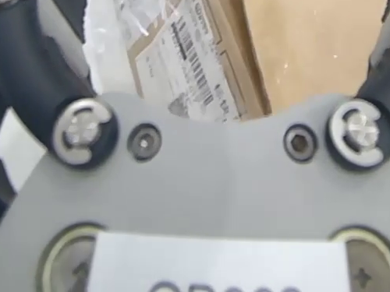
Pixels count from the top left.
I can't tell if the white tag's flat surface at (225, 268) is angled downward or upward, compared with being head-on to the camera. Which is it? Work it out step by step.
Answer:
Normal (right, down, forward): x=-0.02, y=-0.35, z=-0.94
Result: up
